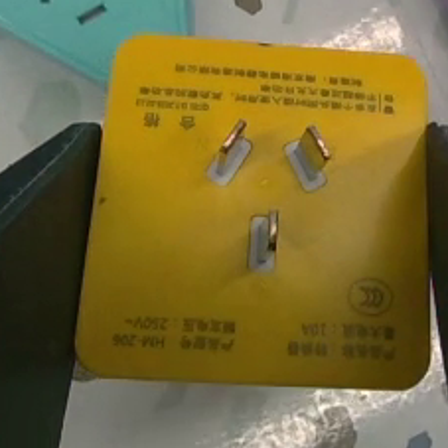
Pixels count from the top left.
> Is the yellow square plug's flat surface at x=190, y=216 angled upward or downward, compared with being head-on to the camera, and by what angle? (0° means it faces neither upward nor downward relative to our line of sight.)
up by 5°
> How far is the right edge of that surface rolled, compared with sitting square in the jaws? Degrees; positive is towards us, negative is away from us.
-5
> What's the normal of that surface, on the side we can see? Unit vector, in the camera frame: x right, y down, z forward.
[0.01, -0.08, -1.00]
